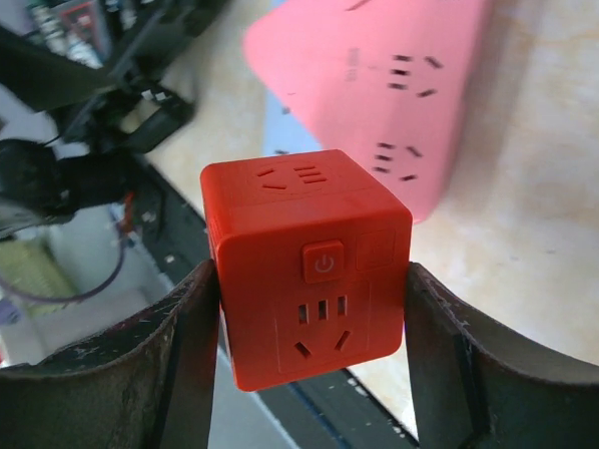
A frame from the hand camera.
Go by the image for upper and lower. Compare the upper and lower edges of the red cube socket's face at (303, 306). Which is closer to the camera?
upper

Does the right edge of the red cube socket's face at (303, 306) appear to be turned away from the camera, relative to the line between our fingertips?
yes

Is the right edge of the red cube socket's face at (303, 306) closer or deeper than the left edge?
deeper

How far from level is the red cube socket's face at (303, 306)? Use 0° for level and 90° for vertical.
60°

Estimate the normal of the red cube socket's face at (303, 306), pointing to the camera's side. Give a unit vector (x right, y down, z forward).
(0.22, 0.42, -0.88)

